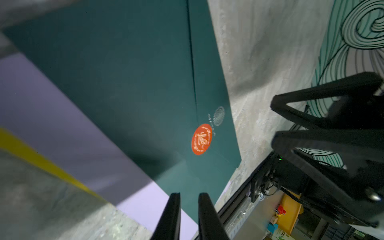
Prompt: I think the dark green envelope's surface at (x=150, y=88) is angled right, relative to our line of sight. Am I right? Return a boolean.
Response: true

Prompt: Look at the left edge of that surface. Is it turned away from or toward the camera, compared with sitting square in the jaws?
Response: toward

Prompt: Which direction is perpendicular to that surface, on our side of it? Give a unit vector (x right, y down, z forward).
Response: (0.64, 0.28, -0.71)

